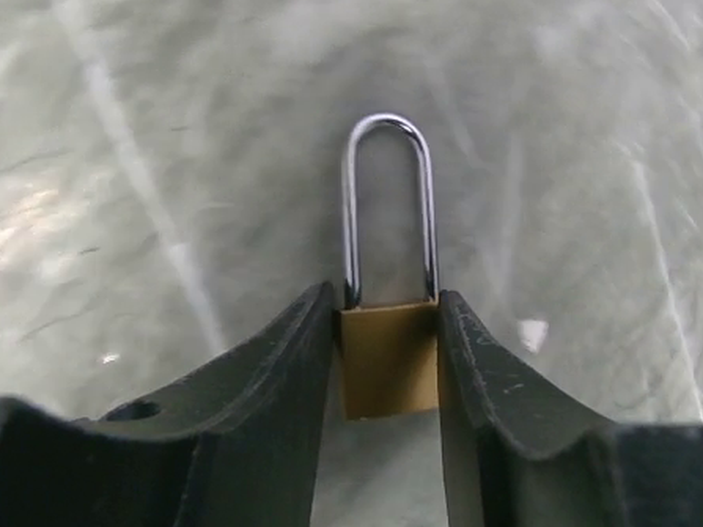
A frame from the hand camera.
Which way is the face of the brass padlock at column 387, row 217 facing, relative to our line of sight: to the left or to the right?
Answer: Right.
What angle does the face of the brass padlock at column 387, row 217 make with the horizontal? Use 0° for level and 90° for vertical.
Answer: 0 degrees.
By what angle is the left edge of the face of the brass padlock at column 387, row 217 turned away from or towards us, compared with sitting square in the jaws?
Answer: Towards by 18 degrees.
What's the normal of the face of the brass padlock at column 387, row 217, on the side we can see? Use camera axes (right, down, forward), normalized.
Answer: (0.21, 0.14, -0.97)
